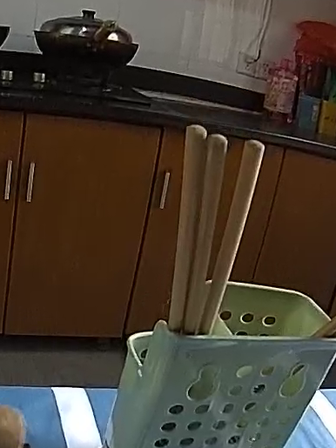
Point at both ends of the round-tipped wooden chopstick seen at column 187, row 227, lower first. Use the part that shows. column 174, row 330 and column 195, row 125
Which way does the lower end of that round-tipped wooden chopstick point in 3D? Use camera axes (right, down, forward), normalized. (-0.06, 0.73, 0.68)
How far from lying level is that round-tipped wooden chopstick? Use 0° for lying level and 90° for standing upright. 62 deg
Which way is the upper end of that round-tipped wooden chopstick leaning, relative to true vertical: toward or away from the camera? Toward
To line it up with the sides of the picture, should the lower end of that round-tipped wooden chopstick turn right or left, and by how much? Turn it 6 deg right
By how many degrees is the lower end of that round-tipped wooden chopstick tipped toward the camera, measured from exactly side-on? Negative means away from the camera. -45
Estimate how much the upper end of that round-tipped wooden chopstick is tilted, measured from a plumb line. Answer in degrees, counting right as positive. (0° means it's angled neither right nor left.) -6
